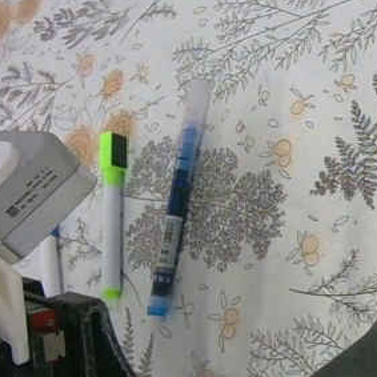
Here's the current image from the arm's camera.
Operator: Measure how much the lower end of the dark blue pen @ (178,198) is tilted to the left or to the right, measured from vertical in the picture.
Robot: left by 11°
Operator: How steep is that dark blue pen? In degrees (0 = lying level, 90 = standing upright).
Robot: 1°
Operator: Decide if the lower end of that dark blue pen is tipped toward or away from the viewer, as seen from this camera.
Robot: toward
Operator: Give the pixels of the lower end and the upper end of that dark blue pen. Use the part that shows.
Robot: (155,318) and (202,79)
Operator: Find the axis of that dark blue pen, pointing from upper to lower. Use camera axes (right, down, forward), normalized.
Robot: [-0.18, 0.96, -0.20]
